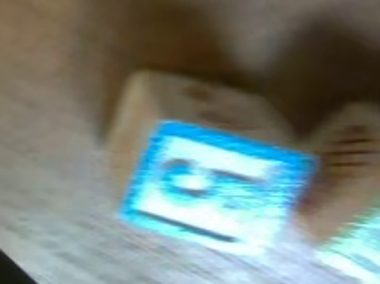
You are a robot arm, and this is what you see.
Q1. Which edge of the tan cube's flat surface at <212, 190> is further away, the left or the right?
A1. The right edge

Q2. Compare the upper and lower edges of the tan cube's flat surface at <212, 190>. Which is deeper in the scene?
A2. The lower edge

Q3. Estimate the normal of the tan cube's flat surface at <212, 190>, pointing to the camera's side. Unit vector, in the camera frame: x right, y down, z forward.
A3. [0.21, 0.49, -0.84]

